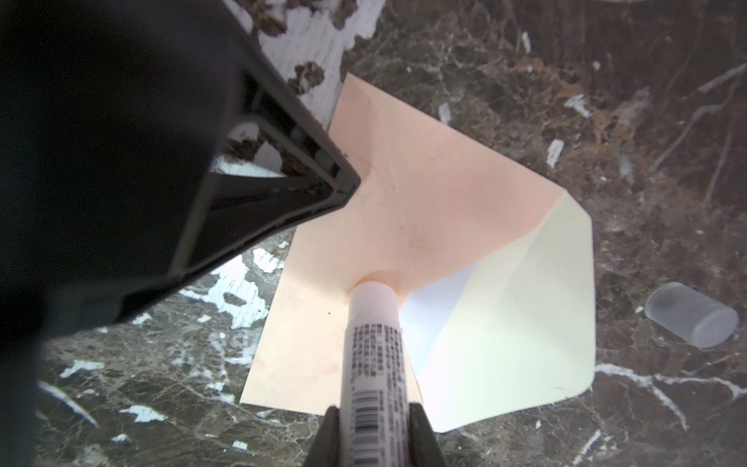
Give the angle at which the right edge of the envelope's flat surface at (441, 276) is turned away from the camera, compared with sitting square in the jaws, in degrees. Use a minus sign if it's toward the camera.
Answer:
6
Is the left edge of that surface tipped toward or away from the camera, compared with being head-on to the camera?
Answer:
Toward
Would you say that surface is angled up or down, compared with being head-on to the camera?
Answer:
Down
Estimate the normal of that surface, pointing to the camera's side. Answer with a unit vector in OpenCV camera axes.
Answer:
[0.13, 0.36, -0.92]
